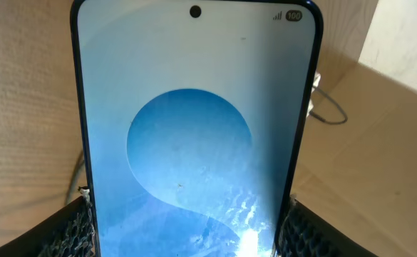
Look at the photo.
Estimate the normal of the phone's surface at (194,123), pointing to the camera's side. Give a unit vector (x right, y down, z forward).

x=0.05, y=0.30, z=-0.95

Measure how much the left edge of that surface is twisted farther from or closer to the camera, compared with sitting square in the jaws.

farther by 1°

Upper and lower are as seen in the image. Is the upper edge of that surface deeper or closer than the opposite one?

closer

